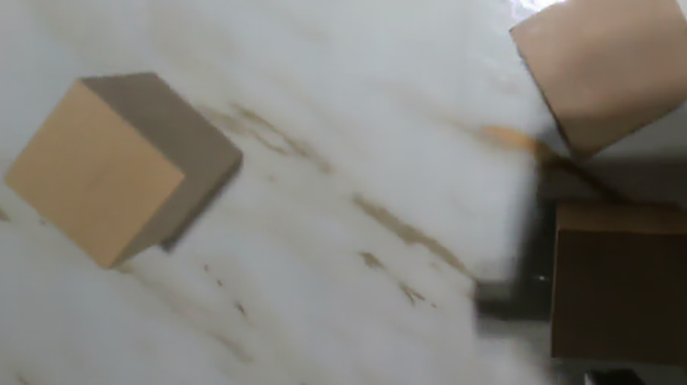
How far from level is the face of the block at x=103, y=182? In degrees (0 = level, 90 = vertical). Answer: 1 degree.
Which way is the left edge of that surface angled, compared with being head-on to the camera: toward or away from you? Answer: Away.
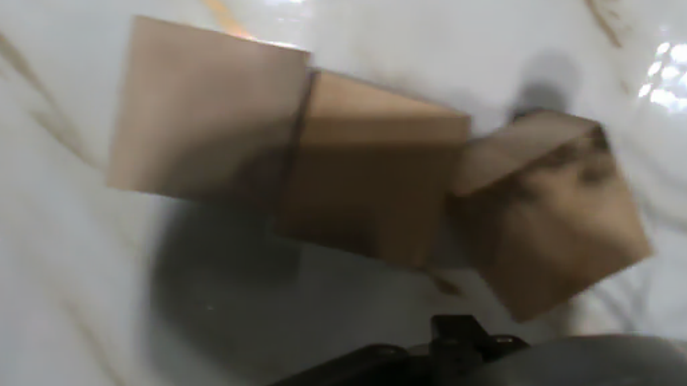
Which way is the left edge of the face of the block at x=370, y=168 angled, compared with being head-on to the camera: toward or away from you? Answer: Toward.
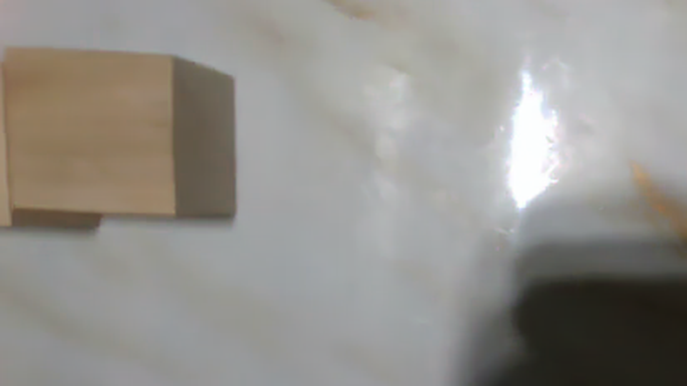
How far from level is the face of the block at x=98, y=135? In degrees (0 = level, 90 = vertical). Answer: 0 degrees.
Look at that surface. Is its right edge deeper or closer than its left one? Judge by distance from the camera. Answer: Closer.
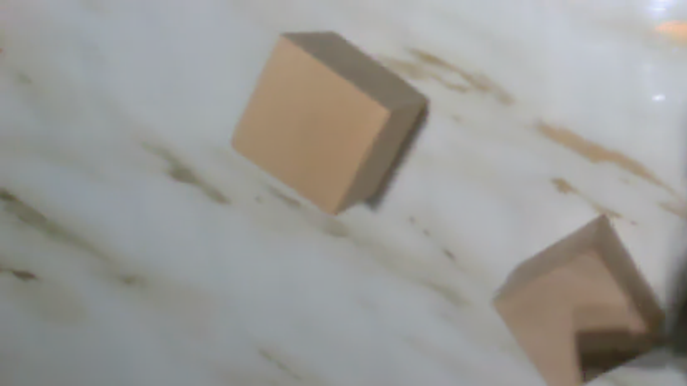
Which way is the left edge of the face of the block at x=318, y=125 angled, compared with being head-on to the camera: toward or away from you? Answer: Away.
